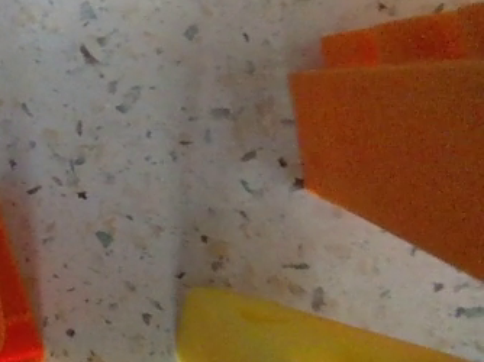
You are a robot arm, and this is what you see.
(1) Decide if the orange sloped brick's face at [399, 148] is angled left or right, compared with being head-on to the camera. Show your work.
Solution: Normal (right, down, forward): [-0.97, 0.12, -0.21]
Result: Left
